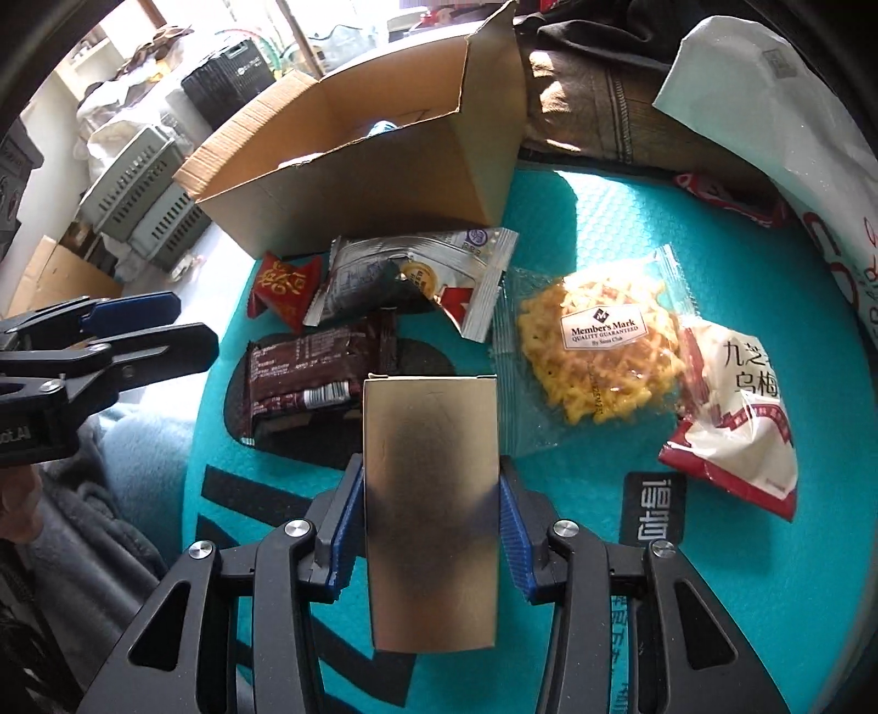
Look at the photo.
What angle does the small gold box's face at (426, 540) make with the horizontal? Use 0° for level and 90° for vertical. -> 18 degrees.
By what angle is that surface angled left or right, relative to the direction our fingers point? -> 4 degrees right.
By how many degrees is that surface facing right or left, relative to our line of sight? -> 3 degrees right.
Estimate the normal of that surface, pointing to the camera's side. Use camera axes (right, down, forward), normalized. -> [0.08, -0.31, -0.95]
